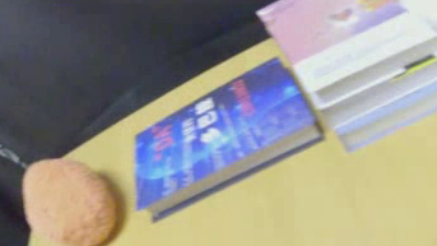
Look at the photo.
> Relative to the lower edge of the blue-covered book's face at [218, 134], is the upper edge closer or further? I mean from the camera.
further
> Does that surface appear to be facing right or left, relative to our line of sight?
left
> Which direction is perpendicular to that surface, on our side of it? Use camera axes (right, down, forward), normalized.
[-0.53, -0.62, -0.59]
